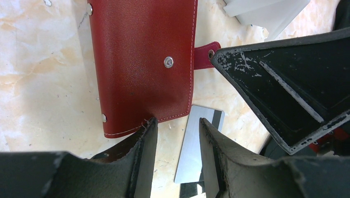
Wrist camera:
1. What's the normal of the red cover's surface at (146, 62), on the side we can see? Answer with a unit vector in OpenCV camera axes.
[0.52, 0.27, -0.81]
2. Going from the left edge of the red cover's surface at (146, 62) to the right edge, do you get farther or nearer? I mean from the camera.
Farther
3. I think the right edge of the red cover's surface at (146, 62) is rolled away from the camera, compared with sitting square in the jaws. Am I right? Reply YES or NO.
YES
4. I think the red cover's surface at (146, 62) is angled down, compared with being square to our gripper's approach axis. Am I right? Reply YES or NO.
NO
